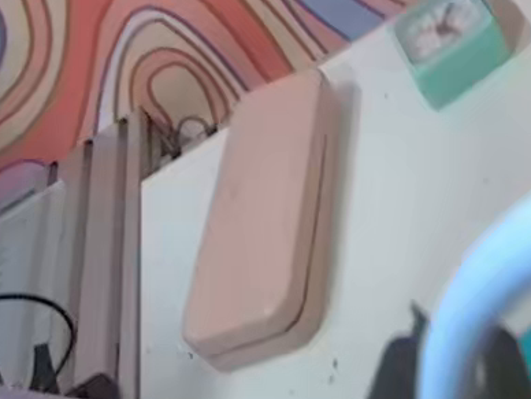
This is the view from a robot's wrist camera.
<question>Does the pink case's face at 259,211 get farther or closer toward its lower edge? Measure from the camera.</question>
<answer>Closer.</answer>
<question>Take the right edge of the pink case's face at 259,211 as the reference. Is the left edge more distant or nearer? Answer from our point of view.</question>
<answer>More distant.</answer>
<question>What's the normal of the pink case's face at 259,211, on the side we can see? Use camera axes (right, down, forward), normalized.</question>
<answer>(-0.54, -0.57, -0.62)</answer>
